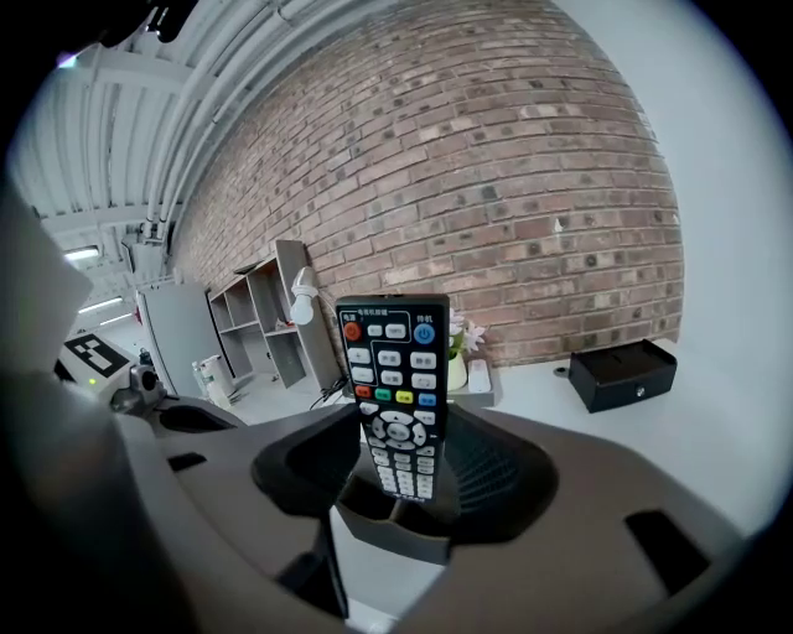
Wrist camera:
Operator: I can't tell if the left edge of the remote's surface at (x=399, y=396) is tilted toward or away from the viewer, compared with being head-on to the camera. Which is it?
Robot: away from the viewer
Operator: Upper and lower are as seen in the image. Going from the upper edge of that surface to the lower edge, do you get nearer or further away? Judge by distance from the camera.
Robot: further away
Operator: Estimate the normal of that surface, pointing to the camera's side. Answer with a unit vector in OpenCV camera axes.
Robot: (-0.27, 0.28, -0.92)
